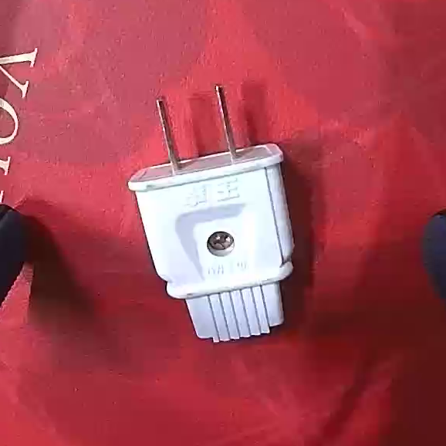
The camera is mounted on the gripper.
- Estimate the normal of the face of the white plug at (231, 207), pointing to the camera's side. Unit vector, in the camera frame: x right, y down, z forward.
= [0.11, 0.27, -0.96]
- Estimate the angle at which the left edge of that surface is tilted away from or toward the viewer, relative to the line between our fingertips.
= 6° toward
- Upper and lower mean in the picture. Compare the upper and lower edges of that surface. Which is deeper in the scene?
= lower
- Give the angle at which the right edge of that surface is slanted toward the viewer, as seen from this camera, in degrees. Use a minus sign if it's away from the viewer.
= -8
